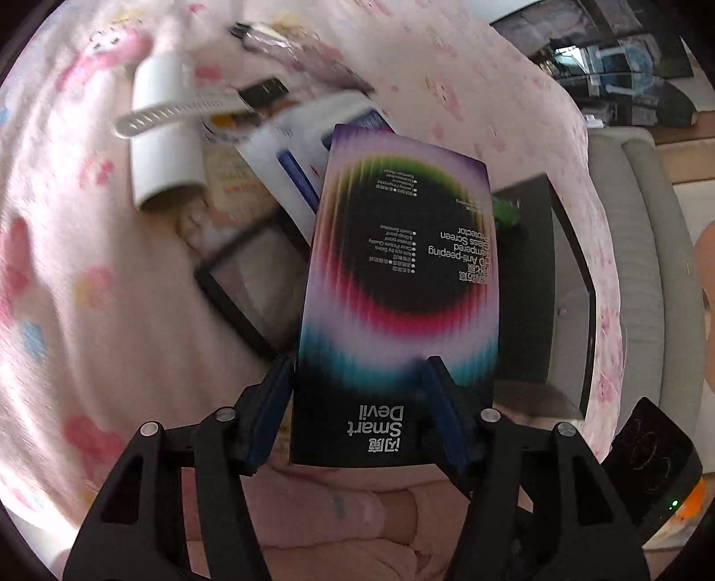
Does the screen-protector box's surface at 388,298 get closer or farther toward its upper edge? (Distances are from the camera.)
Farther.
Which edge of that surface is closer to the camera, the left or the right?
Left.
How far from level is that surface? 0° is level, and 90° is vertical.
24 degrees.
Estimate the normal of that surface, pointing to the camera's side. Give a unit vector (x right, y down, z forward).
x=0.20, y=-0.19, z=-0.96
